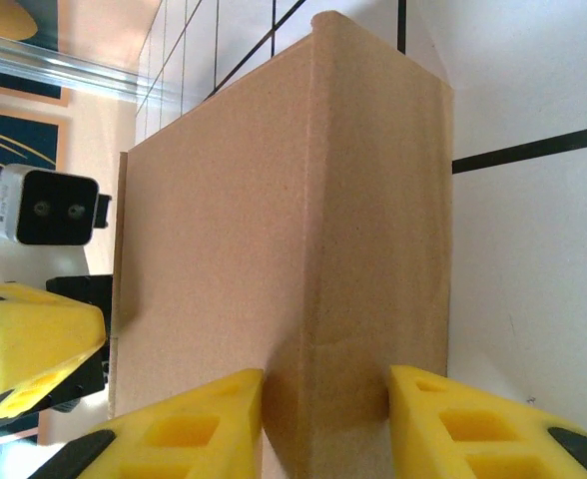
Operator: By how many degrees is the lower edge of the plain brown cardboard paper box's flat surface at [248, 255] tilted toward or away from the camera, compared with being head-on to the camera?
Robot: 5 degrees toward
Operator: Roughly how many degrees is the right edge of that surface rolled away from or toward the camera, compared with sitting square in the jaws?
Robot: 48 degrees toward
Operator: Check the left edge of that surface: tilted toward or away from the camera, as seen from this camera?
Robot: away
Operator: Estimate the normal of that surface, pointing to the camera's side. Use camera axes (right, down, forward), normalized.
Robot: x=-0.79, y=-0.07, z=-0.61
